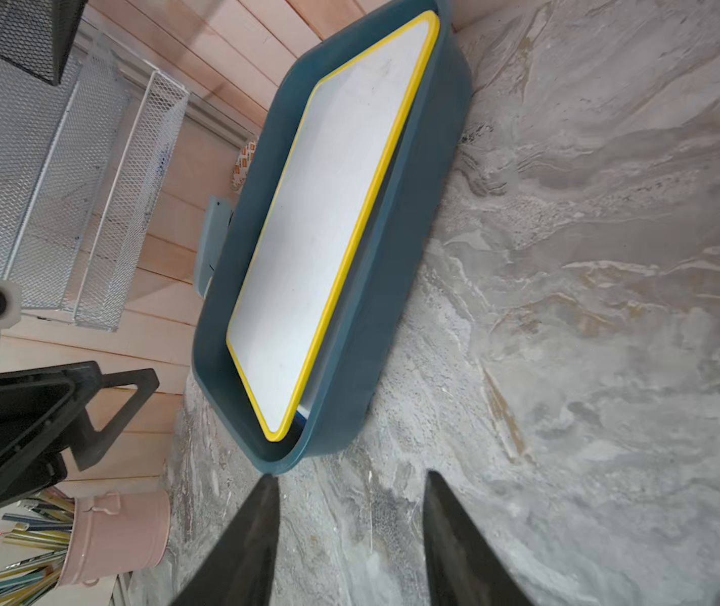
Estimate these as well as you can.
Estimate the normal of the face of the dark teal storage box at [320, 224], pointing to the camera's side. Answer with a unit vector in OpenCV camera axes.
x=-0.75, y=-0.27, z=-0.61

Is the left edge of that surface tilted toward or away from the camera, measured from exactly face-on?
away

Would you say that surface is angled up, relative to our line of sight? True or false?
true

